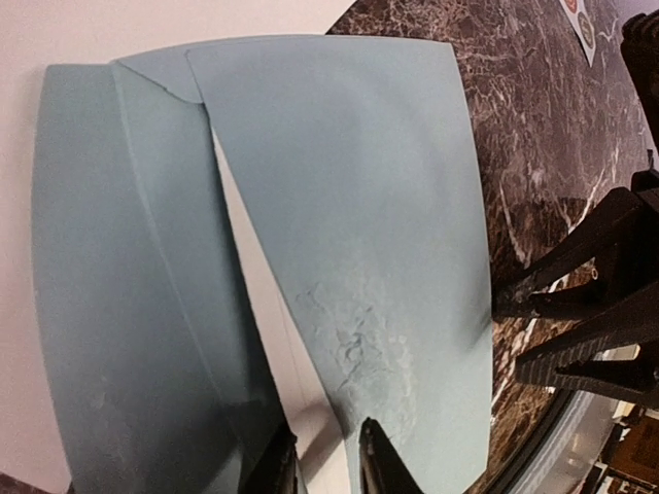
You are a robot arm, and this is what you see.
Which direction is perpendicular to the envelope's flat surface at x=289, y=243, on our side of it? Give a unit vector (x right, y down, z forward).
x=0.53, y=0.09, z=-0.85
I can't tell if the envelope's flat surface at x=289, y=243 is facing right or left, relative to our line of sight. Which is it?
right
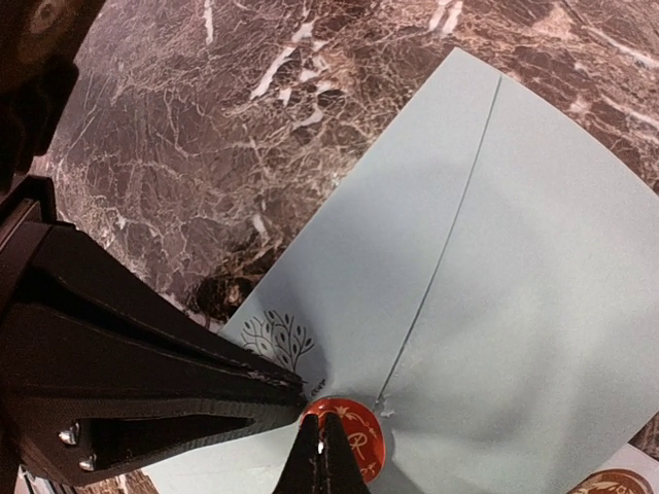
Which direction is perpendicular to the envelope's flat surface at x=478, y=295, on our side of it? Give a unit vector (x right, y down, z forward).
x=-0.43, y=-0.12, z=-0.89
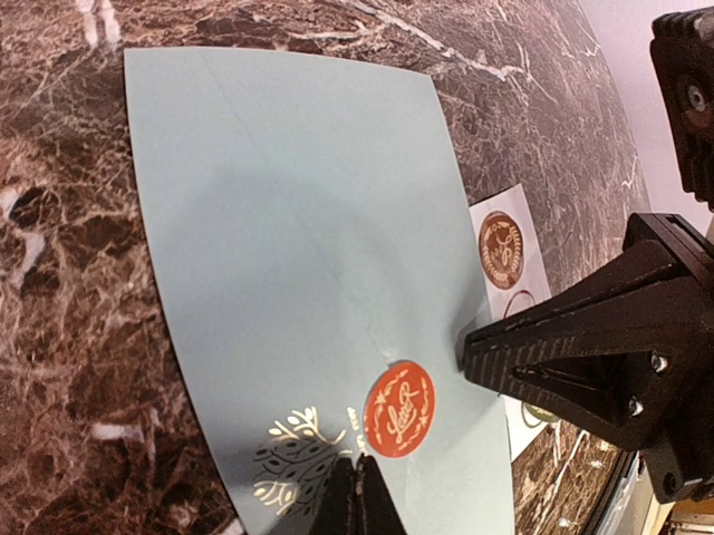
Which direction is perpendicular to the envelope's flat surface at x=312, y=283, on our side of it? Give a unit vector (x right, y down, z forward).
x=0.60, y=-0.11, z=-0.79
